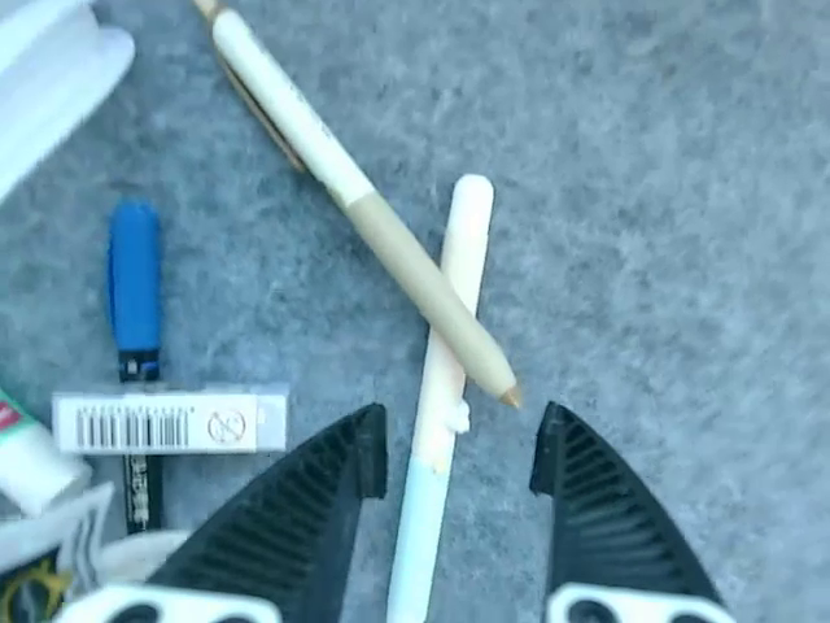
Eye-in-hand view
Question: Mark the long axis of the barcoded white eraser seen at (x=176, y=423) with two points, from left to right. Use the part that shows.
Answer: (x=50, y=423) and (x=286, y=422)

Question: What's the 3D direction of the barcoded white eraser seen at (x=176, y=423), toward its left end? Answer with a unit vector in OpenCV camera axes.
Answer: (-0.99, -0.03, -0.14)

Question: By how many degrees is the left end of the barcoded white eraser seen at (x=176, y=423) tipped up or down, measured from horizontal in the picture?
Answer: 0 degrees

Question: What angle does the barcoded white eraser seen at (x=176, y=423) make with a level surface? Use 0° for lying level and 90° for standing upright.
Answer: 15 degrees

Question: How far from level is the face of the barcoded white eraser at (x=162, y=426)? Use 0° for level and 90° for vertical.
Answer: 15 degrees

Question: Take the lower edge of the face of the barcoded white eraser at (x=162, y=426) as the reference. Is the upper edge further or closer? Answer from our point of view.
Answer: closer

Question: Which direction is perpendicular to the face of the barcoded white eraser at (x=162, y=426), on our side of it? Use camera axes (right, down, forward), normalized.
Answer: (0.14, 0.11, -0.98)

